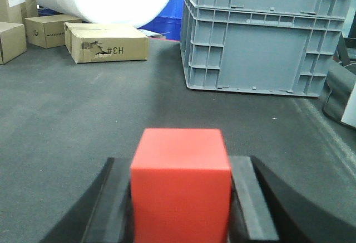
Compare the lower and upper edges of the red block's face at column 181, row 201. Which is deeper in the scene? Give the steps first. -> Normal (right, down, forward): [0.02, 0.41, -0.91]
Result: the lower edge
